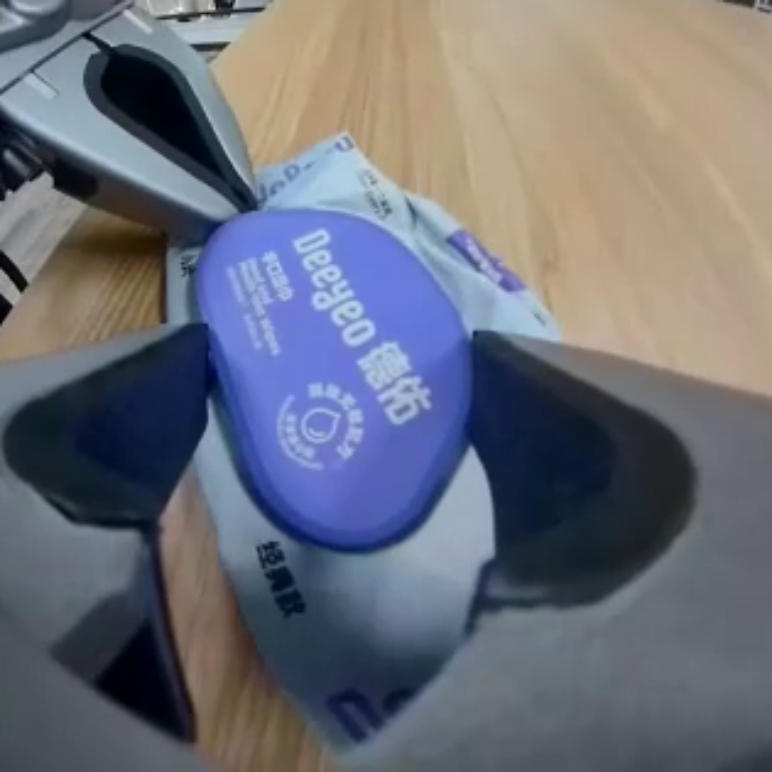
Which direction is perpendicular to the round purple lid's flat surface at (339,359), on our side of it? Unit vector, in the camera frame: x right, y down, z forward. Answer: (0.04, -0.23, -0.97)
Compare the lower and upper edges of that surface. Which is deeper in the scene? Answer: upper
